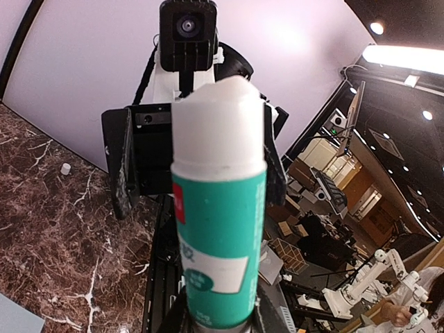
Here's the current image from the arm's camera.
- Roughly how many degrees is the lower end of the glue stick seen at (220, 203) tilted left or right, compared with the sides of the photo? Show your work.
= Ends: lower (223, 329); upper (217, 76)
Result: Right by 1°
